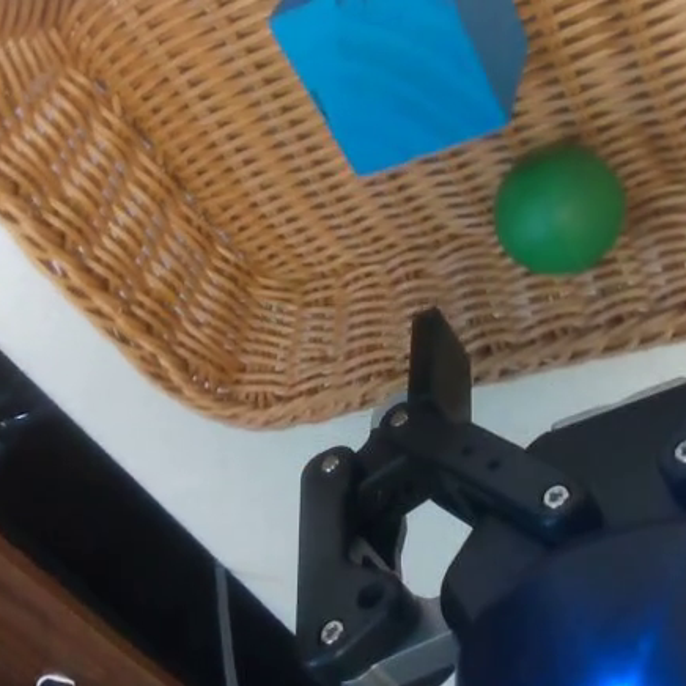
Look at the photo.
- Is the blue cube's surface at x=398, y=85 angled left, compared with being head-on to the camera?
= yes
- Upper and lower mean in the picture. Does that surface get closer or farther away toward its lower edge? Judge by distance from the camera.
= farther away
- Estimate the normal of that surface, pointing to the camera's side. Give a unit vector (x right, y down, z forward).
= [-0.23, 0.69, -0.68]
